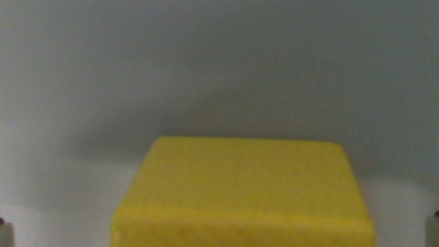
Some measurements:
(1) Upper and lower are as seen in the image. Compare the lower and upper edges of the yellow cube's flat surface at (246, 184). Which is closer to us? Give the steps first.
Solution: Normal (right, down, forward): [0.03, -0.96, -0.28]
Result: Lower.
